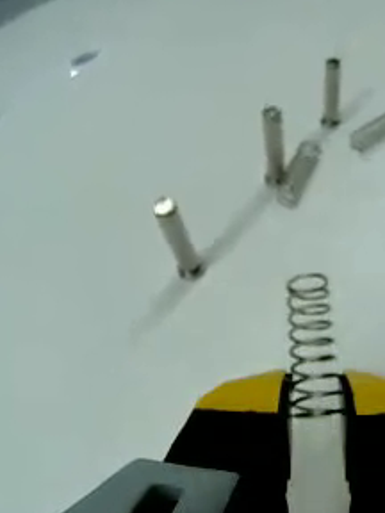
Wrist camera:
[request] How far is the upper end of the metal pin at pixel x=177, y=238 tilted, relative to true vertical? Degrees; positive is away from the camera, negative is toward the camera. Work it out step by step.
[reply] Ends: upper x=160, y=199; lower x=196, y=277
Axis, lower to upper (right, down, forward): (-0.25, -0.55, -0.79)
Up: (-0.24, -0.55, -0.80)
Result: 0
